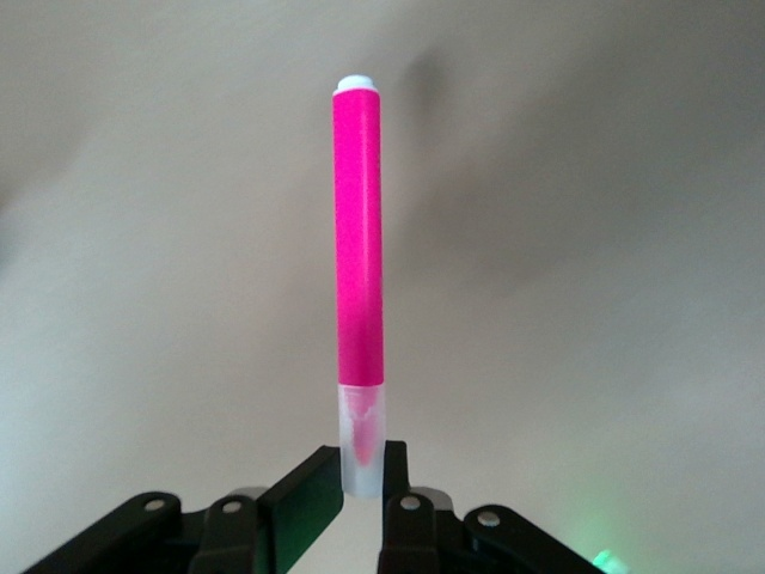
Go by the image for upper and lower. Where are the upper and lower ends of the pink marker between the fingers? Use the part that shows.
[353, 75] and [364, 497]
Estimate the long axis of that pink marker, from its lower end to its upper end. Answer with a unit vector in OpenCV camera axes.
[-0.02, -1.00, -0.09]
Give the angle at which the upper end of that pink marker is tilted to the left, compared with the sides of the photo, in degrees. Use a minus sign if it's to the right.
1
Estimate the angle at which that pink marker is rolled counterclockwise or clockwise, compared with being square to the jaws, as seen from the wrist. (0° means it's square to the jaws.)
0°
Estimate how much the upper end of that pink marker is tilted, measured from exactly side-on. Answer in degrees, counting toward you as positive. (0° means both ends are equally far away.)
6
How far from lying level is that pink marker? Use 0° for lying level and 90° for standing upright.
29°
